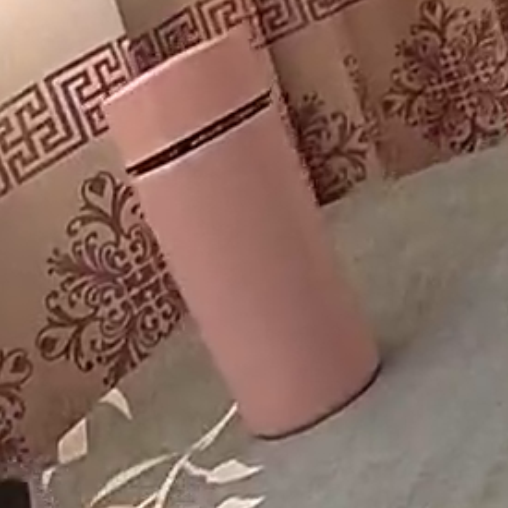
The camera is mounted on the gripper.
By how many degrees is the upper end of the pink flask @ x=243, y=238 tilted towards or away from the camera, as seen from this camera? 12 degrees towards the camera
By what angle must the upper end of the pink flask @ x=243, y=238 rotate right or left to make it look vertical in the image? turn it 22 degrees right
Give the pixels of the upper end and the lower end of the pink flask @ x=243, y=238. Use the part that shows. x=175, y=54 and x=321, y=420
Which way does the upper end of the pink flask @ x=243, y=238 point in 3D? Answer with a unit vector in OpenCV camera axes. [-0.41, -0.88, -0.22]
